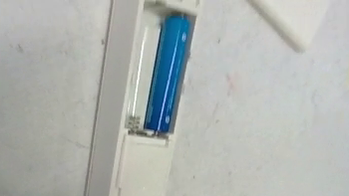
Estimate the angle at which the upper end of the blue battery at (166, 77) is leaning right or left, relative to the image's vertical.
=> 11 degrees right.
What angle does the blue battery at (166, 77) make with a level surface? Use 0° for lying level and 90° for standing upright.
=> 2 degrees.
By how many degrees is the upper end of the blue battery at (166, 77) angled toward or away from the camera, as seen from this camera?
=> 6 degrees away from the camera.
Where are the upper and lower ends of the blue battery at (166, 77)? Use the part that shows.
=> (179, 16) and (155, 131)
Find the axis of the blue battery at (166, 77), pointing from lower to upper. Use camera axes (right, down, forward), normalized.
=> [0.18, -0.98, 0.06]
